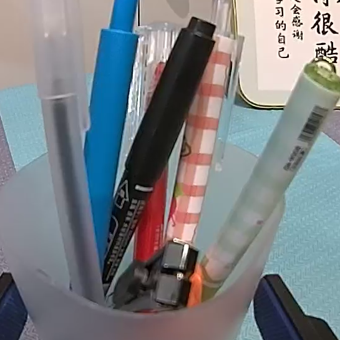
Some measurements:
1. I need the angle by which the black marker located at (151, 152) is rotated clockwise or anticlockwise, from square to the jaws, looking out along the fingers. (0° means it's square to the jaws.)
clockwise by 20°
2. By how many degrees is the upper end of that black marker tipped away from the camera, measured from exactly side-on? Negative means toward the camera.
-18
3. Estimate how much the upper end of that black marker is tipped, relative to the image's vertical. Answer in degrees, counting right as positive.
22
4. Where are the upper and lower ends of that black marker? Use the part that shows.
(203, 20) and (98, 284)
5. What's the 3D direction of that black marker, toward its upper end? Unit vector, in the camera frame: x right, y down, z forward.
x=0.37, y=-0.88, z=-0.29
